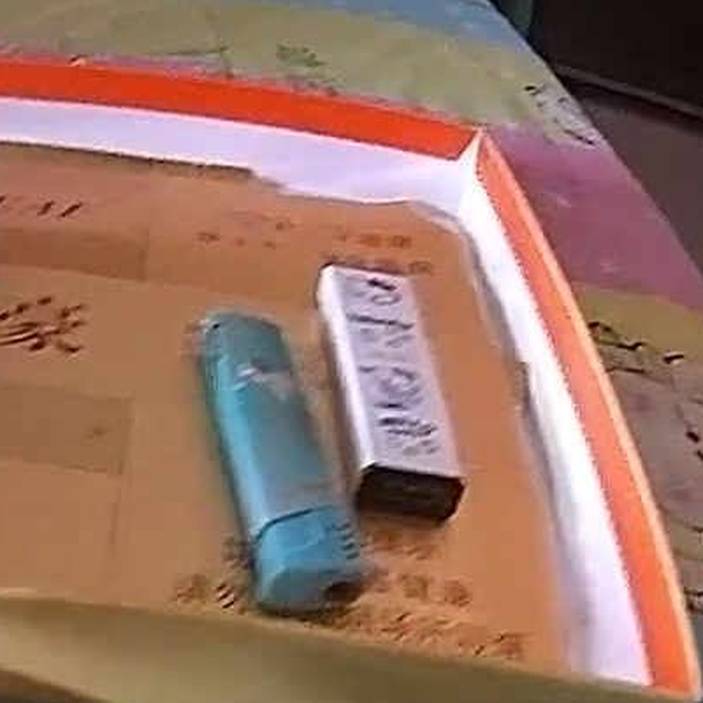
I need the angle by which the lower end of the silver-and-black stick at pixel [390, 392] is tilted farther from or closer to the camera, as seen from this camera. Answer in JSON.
{"direction": "closer", "degrees": 48}
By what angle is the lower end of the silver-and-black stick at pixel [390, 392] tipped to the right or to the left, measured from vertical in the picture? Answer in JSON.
{"direction": "right", "degrees": 14}
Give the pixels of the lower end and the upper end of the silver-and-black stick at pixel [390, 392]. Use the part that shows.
[420, 527] and [353, 259]
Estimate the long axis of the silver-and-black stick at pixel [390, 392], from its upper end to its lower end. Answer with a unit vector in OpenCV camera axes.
(0.14, 0.64, -0.76)
